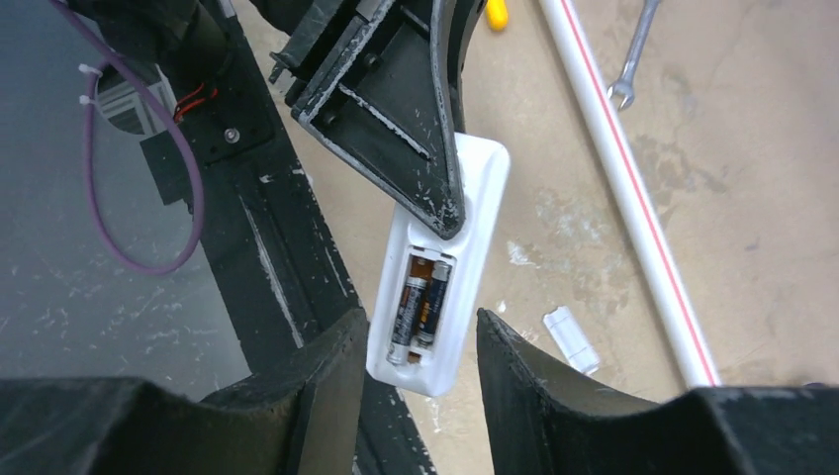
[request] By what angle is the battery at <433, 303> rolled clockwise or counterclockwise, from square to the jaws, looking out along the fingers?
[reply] 16° clockwise
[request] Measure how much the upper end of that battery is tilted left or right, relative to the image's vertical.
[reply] 14° right
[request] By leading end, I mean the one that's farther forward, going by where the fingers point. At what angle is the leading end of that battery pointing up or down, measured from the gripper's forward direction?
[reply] 55° up
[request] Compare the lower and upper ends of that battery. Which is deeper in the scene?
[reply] Lower
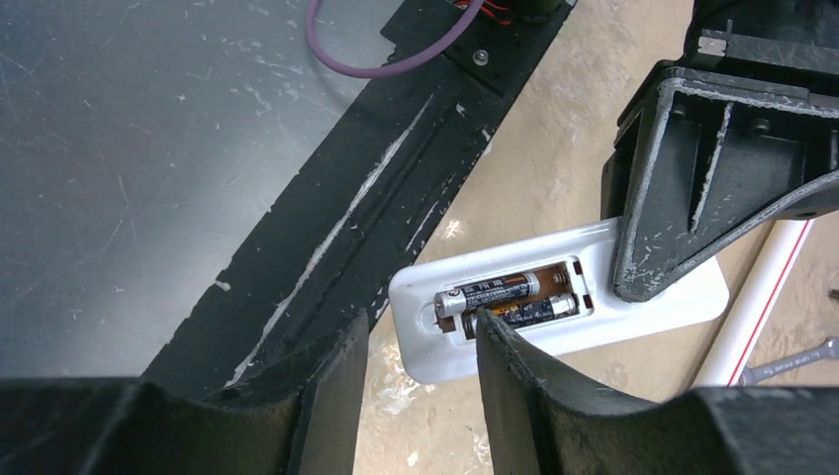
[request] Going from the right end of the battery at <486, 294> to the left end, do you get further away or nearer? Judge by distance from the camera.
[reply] Nearer
